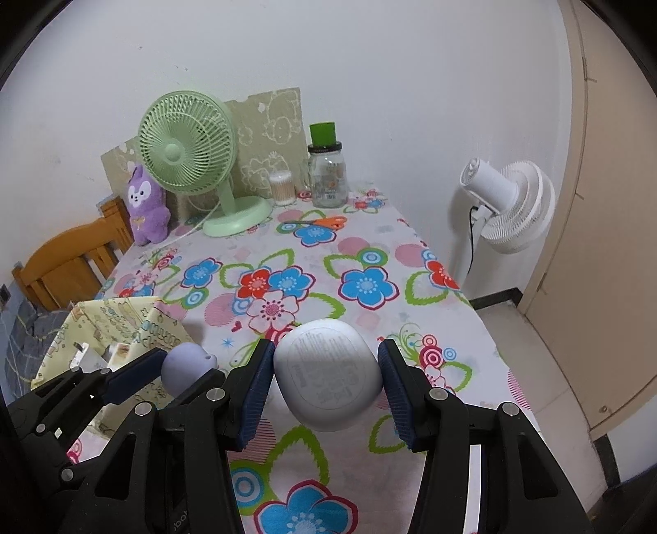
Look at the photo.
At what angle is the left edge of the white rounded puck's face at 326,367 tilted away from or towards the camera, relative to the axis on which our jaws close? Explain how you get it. Normal (right, down, forward): (-0.07, -0.65, -0.76)
Line between the fingertips: (1.00, 0.00, 0.01)
Result: Away by 5 degrees
